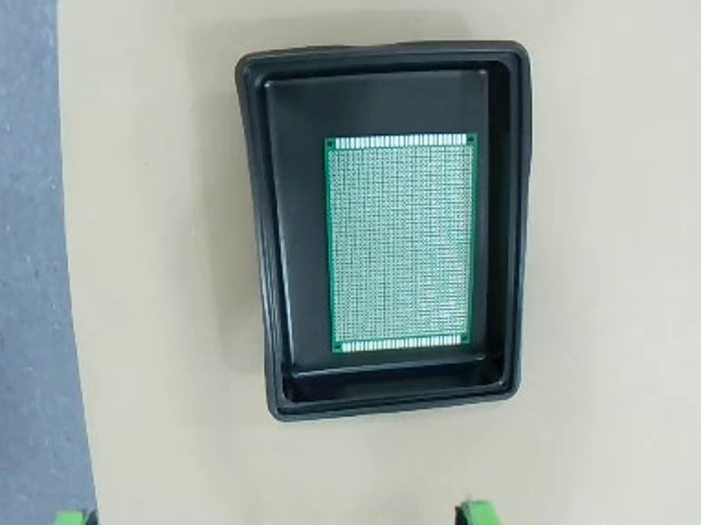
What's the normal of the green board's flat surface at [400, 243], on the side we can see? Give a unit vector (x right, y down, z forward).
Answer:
(0.10, 0.31, -0.94)
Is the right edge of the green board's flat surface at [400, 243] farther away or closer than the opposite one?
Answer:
Farther away
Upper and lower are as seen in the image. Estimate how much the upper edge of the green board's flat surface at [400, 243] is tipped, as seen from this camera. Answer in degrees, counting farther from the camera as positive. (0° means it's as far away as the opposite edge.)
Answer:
-17
